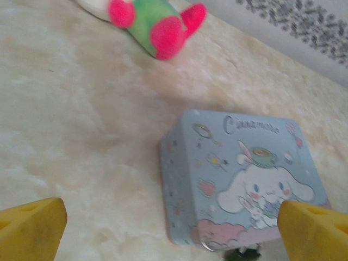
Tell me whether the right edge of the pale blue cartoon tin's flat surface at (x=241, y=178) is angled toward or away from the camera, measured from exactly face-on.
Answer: Away
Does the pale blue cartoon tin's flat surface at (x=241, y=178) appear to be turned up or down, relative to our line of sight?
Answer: Up
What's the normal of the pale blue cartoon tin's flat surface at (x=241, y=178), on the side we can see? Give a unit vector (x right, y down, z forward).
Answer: (0.39, -0.40, -0.83)
